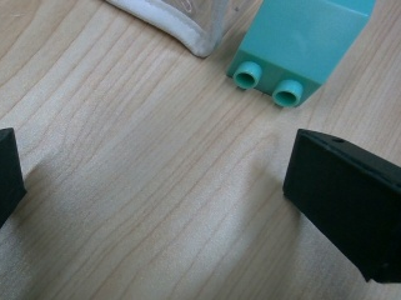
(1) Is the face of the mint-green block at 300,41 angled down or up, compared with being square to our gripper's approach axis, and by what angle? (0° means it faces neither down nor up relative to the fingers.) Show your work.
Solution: Normal (right, down, forward): (-0.13, 0.34, -0.93)
Fingers: (-0.22, -0.30, 0.93)
Result: 4° down
